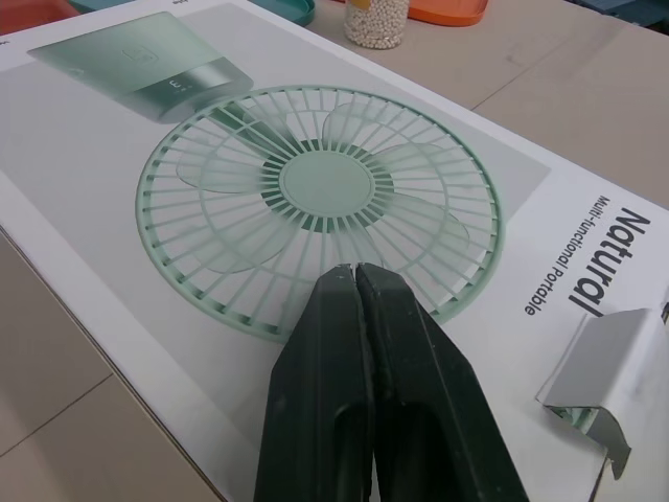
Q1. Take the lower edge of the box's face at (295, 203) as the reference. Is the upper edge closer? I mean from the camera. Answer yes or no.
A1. no

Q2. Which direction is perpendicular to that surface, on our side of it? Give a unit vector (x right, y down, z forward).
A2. [0.09, -0.61, -0.79]

